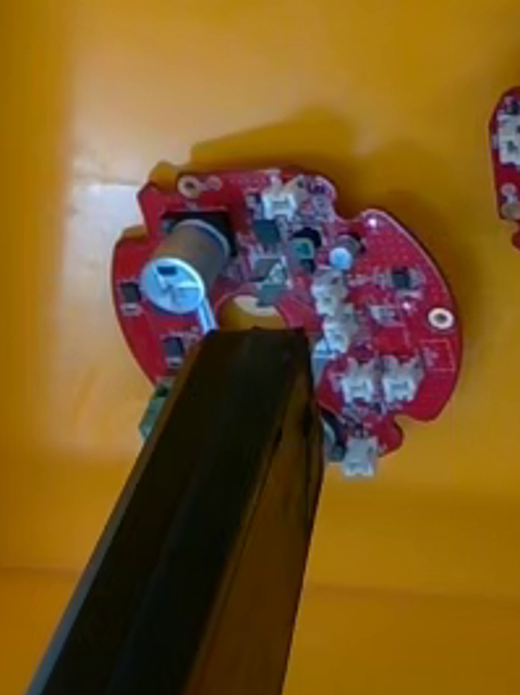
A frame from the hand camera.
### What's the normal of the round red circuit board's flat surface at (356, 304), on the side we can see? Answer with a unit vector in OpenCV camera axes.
x=-0.26, y=0.63, z=-0.74

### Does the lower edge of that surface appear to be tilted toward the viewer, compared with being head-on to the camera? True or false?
False

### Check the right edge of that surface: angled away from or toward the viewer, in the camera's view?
Toward

